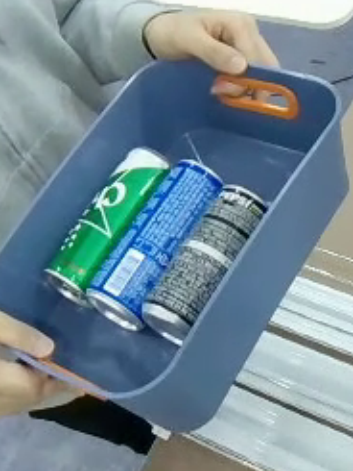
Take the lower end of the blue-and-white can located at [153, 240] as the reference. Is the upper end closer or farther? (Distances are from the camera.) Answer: Farther
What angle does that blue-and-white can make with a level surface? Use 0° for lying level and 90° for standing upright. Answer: 1 deg
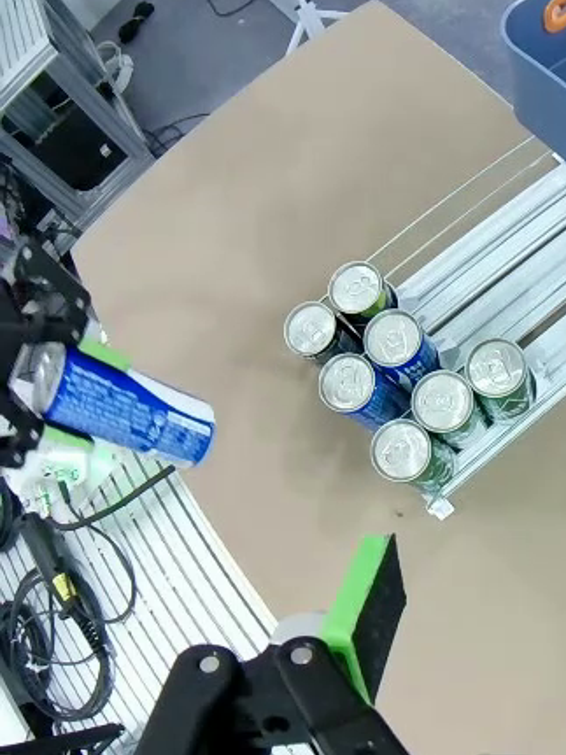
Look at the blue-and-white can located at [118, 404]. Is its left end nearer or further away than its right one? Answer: Nearer
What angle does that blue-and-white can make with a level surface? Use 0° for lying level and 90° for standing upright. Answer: 62 deg
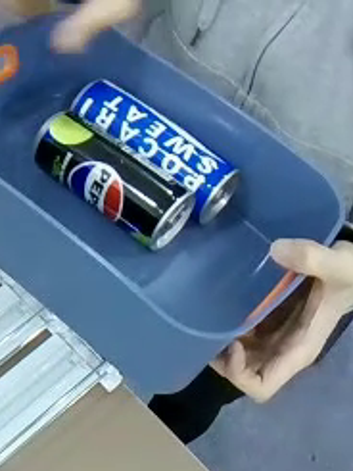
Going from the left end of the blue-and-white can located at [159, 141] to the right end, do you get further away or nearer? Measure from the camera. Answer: Nearer
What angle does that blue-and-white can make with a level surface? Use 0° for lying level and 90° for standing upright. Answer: 1 deg
